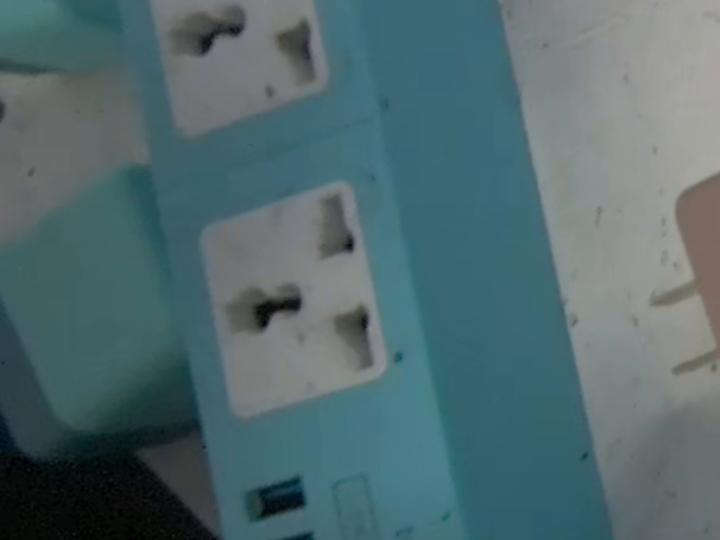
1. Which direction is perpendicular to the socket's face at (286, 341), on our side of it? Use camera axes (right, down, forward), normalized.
(-0.78, 0.01, -0.63)
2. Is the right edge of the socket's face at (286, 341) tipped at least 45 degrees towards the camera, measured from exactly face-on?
yep
